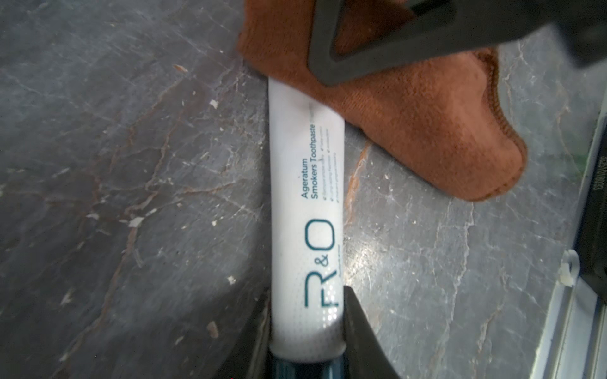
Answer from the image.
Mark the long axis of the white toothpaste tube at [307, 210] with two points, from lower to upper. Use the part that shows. [304, 362] and [310, 77]
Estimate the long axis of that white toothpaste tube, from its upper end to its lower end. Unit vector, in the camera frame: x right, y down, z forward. (-0.03, 0.92, -0.40)
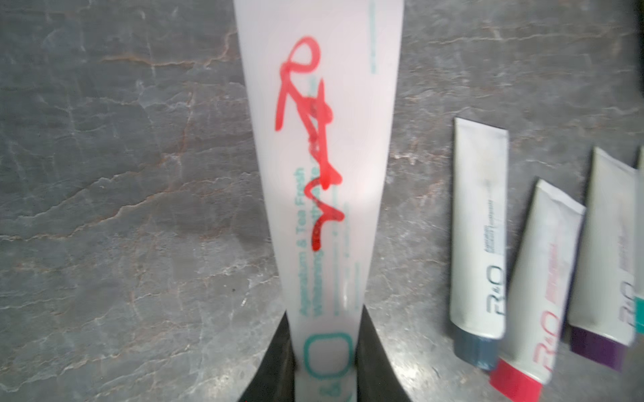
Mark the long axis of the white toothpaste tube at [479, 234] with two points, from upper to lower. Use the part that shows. [484, 113] and [474, 366]
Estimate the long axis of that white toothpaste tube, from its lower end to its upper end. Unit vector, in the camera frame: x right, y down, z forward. (0.20, -0.95, 0.22)
